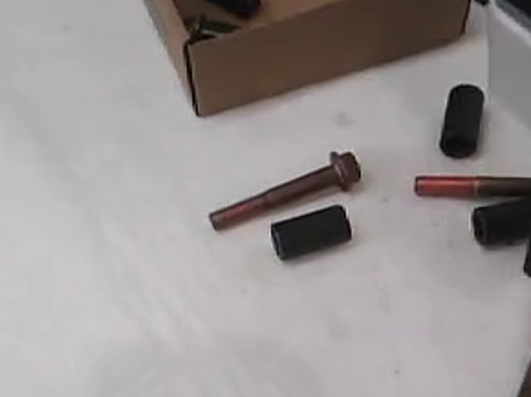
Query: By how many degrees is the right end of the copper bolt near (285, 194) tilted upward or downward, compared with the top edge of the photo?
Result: 22 degrees up
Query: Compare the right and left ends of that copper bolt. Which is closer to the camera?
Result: left
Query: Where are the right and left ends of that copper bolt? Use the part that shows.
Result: (359, 164) and (211, 223)
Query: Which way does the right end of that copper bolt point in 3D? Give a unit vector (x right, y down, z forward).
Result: (0.92, -0.37, 0.12)
